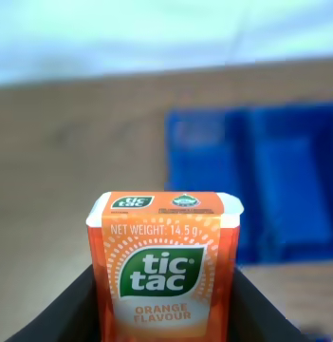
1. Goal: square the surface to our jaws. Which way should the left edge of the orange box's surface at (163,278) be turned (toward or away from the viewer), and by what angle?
Turn it away from the viewer by 3 degrees
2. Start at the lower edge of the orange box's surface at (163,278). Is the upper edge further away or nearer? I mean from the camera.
Nearer
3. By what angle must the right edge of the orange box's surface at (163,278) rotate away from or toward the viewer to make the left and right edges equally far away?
Turn it toward the viewer by 1 degree
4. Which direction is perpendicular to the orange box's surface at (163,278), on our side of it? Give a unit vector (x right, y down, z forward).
x=0.02, y=0.24, z=-0.97
